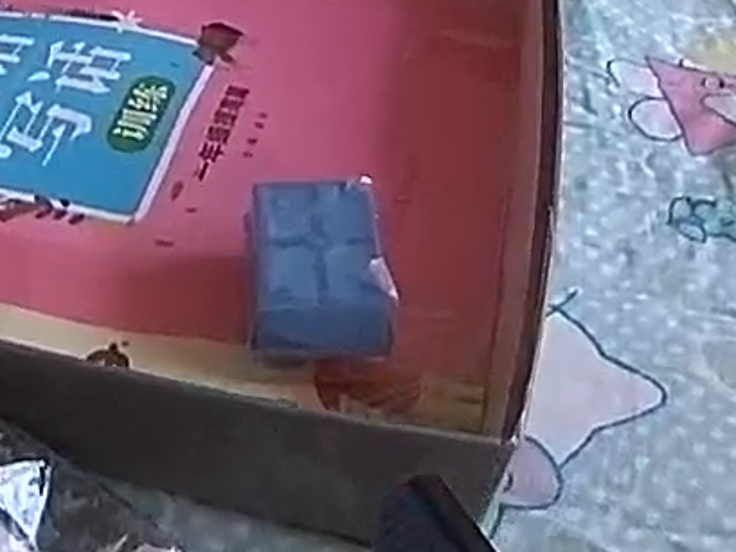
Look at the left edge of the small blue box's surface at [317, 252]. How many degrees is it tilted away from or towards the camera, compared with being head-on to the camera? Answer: Towards the camera by 3°
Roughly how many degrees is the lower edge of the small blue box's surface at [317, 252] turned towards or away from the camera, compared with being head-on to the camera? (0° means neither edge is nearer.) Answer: Towards the camera by 45°
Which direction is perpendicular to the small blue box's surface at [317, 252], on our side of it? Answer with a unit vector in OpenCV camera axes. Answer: x=0.07, y=-0.69, z=-0.72
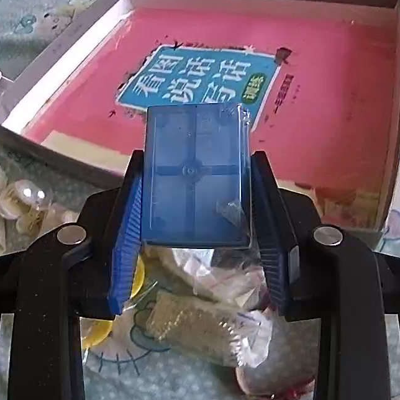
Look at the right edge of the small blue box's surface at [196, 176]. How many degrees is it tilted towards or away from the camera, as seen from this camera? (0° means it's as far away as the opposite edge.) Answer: Towards the camera by 10°
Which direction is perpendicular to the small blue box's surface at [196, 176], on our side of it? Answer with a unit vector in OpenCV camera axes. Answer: x=-0.17, y=-0.07, z=-0.98
